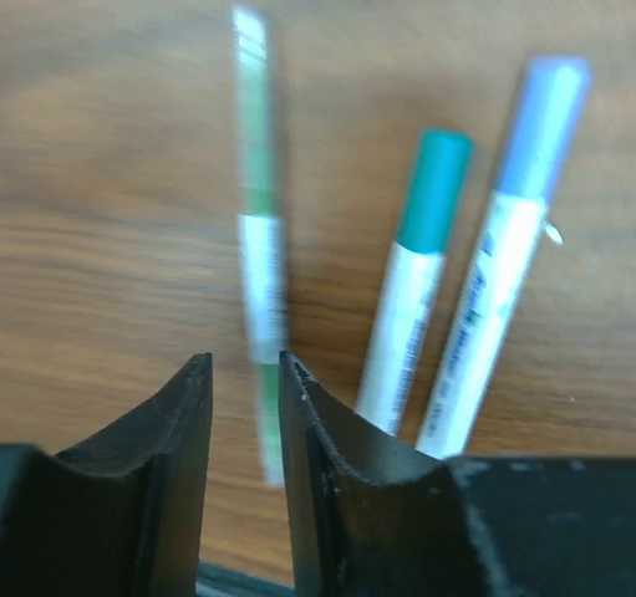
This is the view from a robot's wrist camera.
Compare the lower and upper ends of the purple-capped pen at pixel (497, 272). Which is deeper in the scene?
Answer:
lower
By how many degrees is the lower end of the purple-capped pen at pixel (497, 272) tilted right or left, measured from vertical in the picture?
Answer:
left by 17°
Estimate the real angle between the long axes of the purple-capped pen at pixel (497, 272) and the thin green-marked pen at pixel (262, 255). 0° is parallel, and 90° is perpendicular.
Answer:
9°
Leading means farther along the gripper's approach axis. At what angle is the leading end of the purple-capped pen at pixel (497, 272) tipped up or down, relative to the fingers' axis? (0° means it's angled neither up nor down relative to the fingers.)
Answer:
up by 63°
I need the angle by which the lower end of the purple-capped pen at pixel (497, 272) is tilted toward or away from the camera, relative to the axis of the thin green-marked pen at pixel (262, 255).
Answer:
toward by 1°
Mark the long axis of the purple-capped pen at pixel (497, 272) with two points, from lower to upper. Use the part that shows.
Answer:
(439, 459) and (562, 56)
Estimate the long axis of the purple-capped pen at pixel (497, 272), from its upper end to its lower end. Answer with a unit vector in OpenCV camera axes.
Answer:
x=-0.14, y=0.92, z=0.36
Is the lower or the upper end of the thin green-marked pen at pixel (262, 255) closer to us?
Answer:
upper
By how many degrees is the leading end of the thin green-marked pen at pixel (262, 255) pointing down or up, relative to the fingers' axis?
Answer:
up by 60°
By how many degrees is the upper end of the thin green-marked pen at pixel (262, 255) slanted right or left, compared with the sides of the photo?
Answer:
left by 2°
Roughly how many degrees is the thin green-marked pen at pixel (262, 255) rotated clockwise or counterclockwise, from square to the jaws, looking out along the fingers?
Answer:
counterclockwise by 3°
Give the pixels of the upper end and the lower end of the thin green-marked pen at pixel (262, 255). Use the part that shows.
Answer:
(251, 5) and (271, 484)
